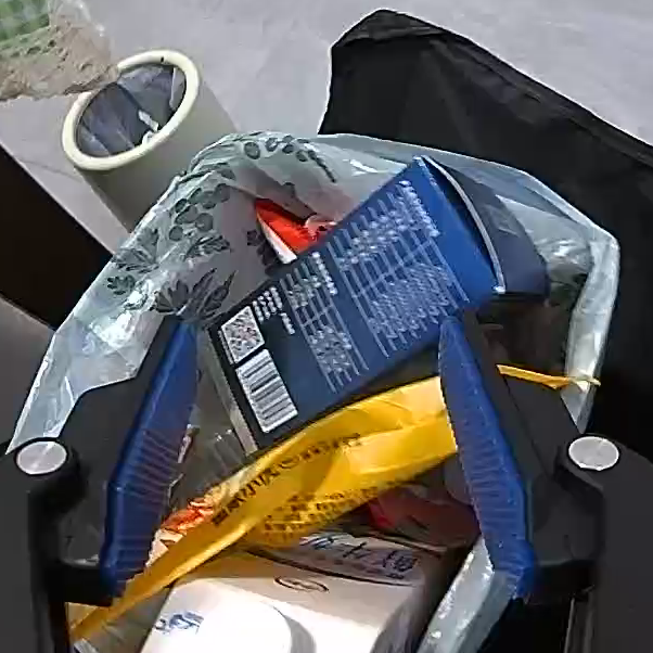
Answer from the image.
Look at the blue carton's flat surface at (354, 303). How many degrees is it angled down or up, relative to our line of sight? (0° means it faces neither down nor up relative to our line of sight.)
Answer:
3° up
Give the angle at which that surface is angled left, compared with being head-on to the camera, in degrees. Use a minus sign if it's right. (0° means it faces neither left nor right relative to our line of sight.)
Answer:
31
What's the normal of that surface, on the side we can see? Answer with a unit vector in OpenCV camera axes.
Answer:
(-0.55, -0.01, -0.84)
